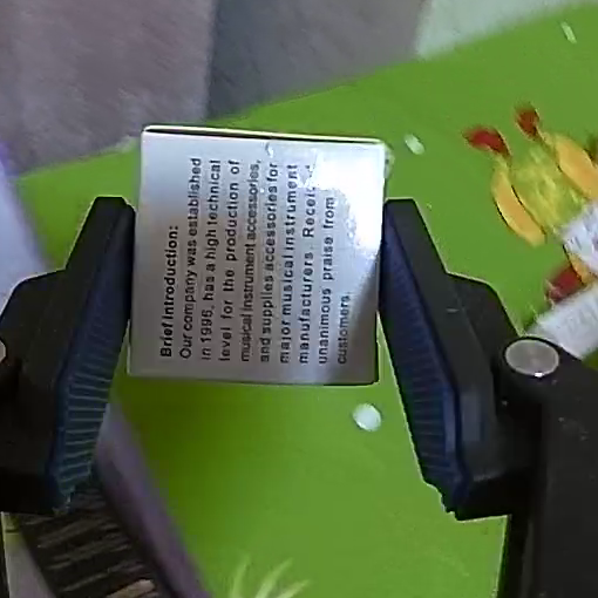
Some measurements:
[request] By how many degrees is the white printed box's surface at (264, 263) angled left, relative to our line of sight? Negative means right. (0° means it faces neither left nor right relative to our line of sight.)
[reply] -1
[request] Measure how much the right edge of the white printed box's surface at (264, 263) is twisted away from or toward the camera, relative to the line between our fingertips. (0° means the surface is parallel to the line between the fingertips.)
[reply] Toward the camera by 1°.
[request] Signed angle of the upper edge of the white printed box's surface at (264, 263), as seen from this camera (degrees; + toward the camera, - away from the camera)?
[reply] 7
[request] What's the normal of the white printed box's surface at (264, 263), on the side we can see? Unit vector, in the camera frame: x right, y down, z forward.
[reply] (0.07, 0.16, -0.98)
